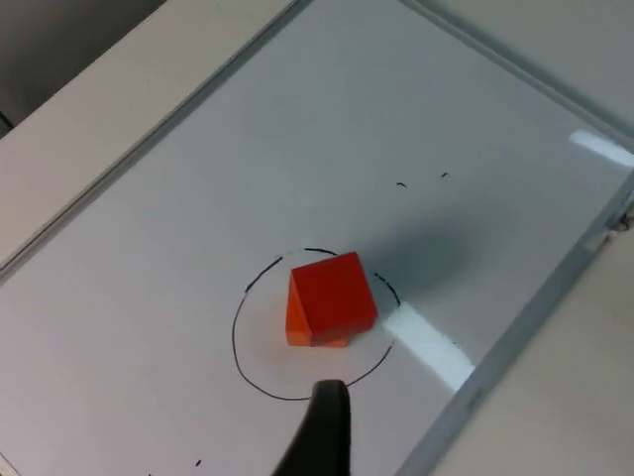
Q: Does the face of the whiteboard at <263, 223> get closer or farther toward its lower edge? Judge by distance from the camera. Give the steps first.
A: Normal (right, down, forward): x=-0.03, y=-0.38, z=-0.92
Result: Closer
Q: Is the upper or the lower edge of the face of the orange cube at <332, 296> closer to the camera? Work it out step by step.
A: Normal (right, down, forward): x=-0.03, y=-0.36, z=-0.93
Result: Lower
